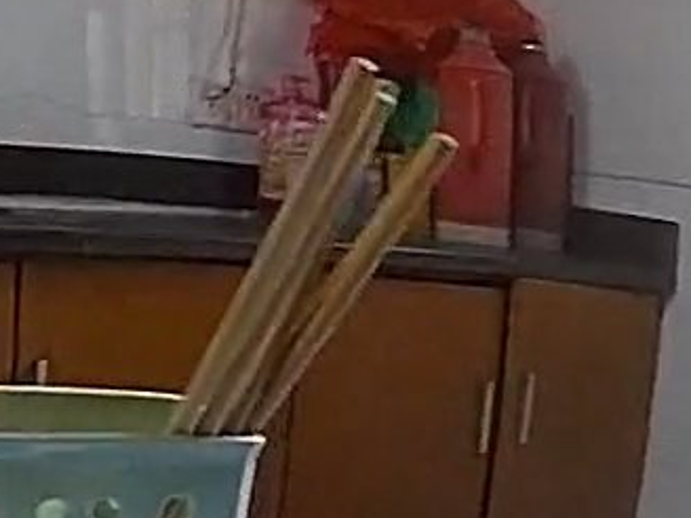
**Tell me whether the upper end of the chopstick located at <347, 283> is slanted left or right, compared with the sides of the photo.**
right

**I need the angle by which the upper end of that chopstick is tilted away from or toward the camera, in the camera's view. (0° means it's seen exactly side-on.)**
4° toward

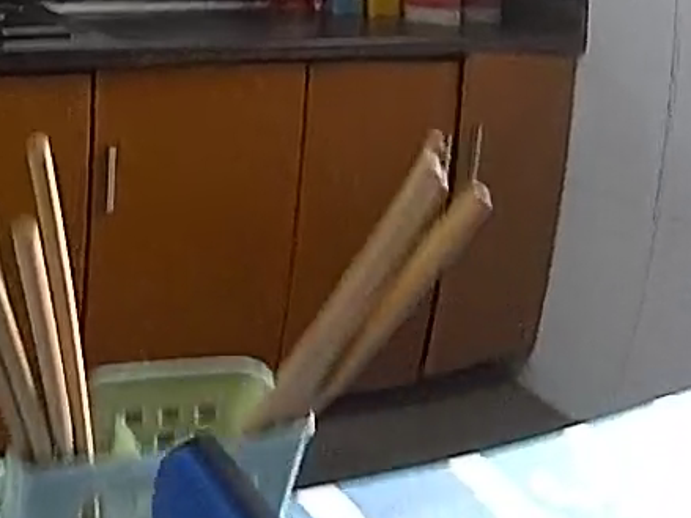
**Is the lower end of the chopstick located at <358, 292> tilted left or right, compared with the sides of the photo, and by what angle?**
33° left

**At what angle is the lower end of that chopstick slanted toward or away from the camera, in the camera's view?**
24° away

